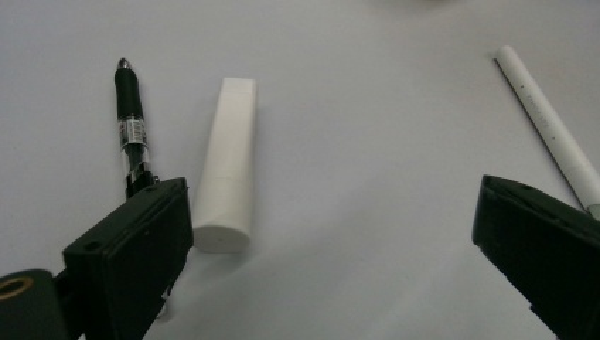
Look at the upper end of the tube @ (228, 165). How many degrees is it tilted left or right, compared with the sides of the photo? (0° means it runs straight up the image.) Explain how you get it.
Ends: upper (238, 77); lower (219, 253)
Result: right by 6°
